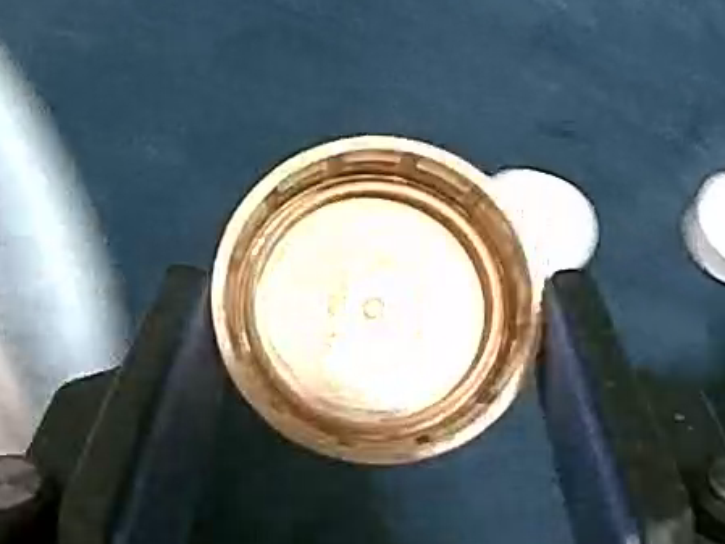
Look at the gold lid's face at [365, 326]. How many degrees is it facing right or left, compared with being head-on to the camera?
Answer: Right by 8°
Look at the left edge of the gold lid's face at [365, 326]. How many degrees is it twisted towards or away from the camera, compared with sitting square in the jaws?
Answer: Towards by 9°
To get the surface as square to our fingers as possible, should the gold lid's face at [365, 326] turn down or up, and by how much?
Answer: Turn it down by 40°
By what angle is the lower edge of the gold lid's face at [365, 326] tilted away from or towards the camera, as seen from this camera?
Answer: Towards by 9°
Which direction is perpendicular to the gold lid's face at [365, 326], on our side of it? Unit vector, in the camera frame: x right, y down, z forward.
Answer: (0.14, -0.20, -0.97)
